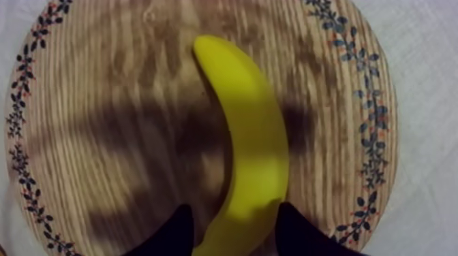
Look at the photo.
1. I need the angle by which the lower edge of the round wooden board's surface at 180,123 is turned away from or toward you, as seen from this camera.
away by 2°
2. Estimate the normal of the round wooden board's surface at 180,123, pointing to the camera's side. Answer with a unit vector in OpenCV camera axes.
[-0.03, 0.05, -1.00]
